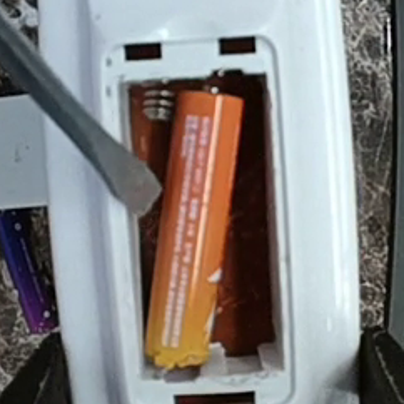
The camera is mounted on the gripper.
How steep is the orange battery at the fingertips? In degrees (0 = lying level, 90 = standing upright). 6°
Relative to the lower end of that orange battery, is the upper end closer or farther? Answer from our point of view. closer
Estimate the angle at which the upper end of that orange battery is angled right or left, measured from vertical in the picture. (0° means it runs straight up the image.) right by 7°
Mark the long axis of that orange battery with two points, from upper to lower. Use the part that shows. (211, 90) and (176, 371)
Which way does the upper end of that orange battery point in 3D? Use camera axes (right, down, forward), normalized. x=0.12, y=-0.98, z=-0.16
